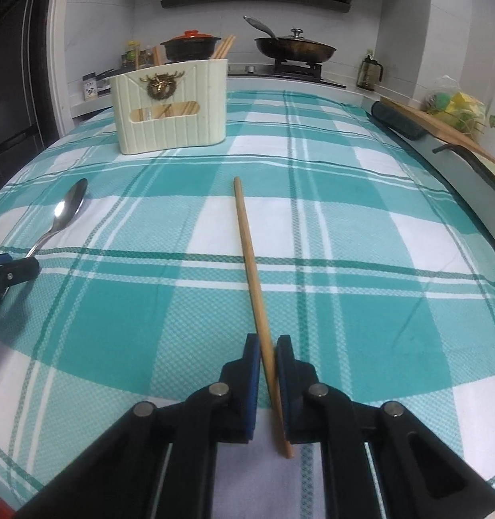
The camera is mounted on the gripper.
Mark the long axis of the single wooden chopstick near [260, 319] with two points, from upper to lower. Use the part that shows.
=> [236, 176] and [287, 459]
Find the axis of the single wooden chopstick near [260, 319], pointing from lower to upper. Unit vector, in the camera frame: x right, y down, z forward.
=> x=-0.12, y=-0.73, z=0.67
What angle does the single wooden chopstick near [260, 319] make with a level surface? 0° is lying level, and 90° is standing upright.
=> 0°
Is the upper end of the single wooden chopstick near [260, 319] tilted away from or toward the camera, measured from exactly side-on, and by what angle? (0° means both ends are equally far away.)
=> 41° away
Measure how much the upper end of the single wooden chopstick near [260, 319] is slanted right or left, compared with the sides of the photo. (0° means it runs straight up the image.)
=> 10° left
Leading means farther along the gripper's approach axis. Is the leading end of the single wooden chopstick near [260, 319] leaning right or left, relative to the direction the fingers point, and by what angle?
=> 12° left
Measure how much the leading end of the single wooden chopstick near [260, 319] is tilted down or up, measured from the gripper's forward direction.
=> 37° up
